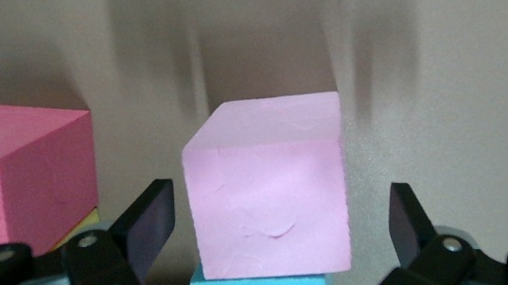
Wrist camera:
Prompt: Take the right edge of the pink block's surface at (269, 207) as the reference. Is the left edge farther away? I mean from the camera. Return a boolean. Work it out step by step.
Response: Normal (right, down, forward): [-0.17, 0.40, -0.90]
Result: true

